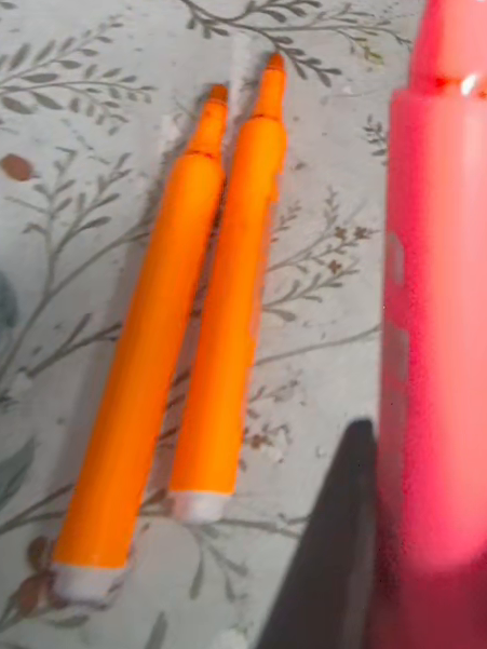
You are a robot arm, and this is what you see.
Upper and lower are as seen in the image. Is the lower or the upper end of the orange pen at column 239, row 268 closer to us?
the lower end
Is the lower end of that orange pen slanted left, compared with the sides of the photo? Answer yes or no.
yes
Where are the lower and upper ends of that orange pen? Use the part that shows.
column 195, row 522 and column 275, row 54
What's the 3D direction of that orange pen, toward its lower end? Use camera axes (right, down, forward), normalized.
(-0.13, 0.97, -0.20)
